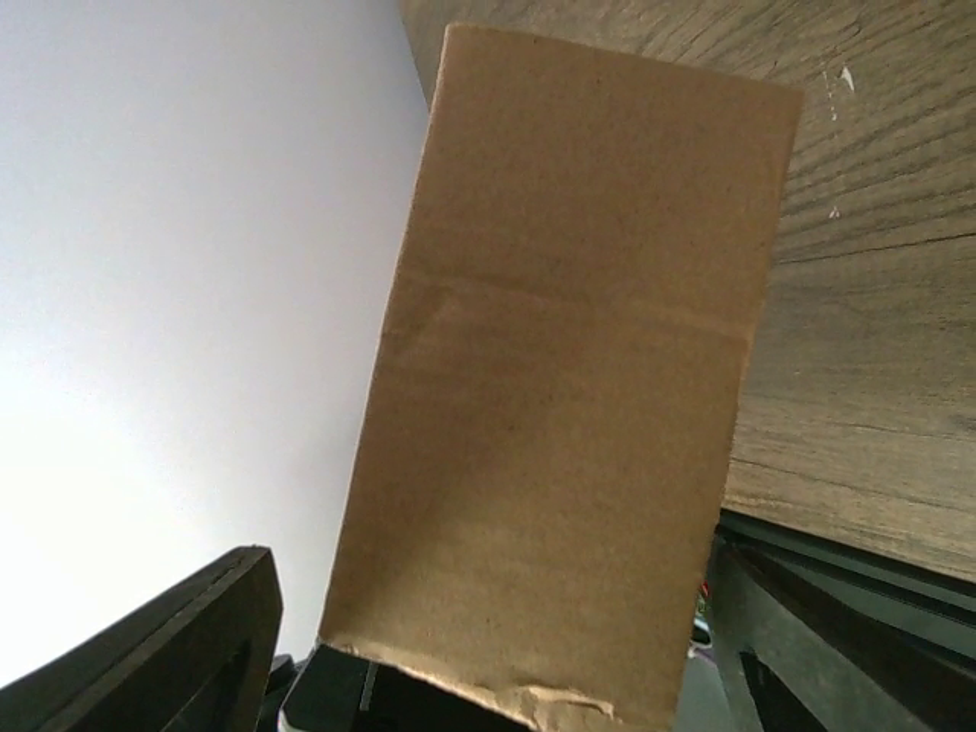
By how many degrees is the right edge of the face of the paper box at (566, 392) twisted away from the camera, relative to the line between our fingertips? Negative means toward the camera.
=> -2
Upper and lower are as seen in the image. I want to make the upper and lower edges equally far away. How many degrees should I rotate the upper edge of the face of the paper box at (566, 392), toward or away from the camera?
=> turn it 5 degrees away from the camera
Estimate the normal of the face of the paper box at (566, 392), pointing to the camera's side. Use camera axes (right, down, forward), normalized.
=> (-0.05, 0.05, -1.00)
